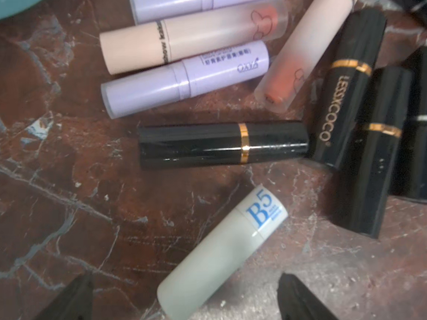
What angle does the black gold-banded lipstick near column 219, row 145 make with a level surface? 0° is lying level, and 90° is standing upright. 1 degree.
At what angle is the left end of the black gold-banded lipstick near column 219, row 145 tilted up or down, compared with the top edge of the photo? Down by 4 degrees.
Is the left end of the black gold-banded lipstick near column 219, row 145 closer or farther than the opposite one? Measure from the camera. Closer.
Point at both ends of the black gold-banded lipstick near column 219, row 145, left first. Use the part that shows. column 139, row 150 and column 308, row 139
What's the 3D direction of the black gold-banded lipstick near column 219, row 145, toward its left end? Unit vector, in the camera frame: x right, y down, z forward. (-0.98, 0.06, -0.18)
